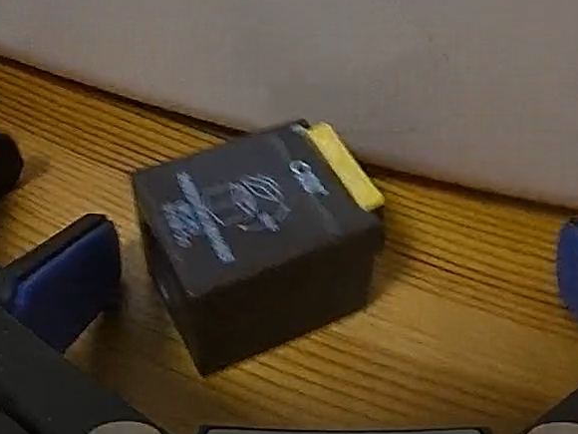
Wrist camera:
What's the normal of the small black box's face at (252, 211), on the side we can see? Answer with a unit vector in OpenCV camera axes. [0.03, -0.60, -0.80]
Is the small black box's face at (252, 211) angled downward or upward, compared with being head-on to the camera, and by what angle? Upward by 38 deg
